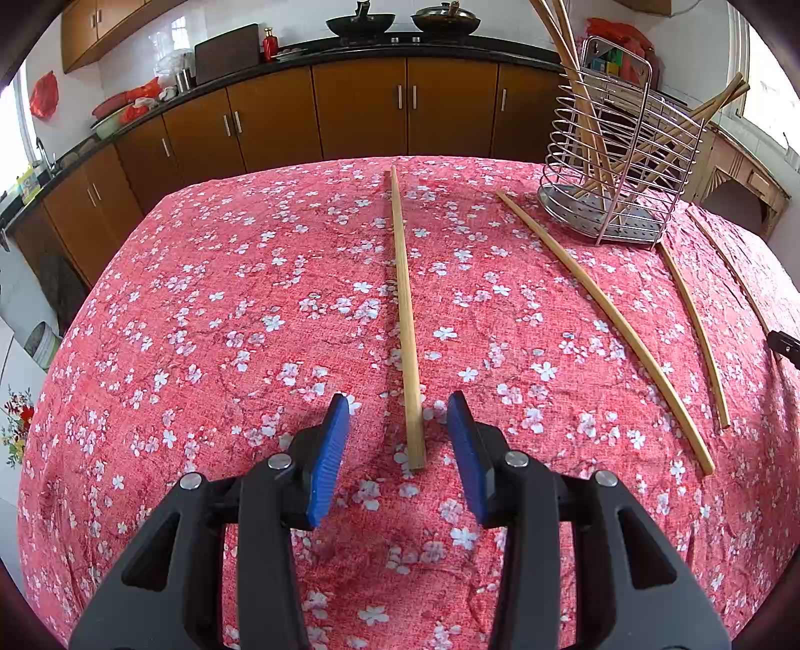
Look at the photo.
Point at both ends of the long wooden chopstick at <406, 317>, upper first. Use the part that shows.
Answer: <393, 165> and <417, 469>
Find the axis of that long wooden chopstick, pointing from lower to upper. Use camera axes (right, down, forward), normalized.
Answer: (-0.05, -0.79, 0.62)
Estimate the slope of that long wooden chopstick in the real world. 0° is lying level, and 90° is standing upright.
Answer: 0°.
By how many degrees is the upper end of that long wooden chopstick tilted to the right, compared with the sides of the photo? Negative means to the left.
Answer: -5
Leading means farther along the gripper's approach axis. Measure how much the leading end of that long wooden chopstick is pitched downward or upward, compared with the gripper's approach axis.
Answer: 37° upward.
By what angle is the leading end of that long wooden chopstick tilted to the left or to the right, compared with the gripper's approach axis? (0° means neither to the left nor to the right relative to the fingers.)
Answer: 3° to the left.
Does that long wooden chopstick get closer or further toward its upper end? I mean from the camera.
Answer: Further.
